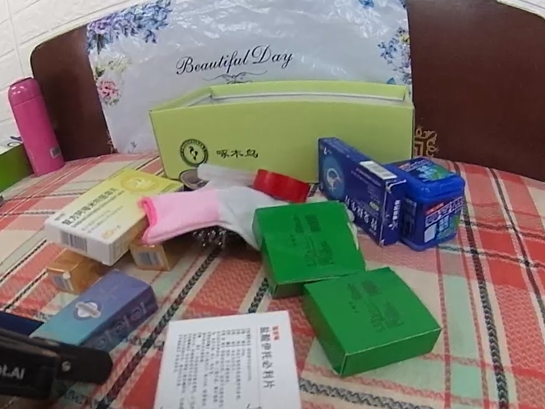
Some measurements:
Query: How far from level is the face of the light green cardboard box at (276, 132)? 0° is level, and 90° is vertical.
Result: 89°
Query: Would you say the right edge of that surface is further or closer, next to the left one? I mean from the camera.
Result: closer
